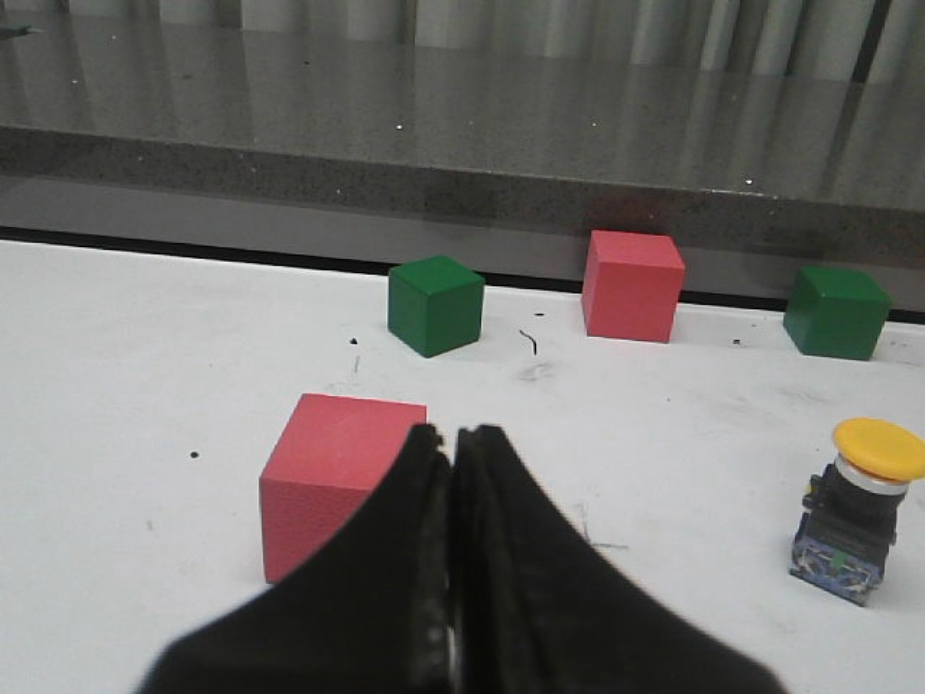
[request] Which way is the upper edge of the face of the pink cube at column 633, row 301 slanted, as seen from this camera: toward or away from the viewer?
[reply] toward
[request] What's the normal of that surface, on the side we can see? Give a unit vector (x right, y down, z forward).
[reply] (-0.09, 0.51, -0.85)
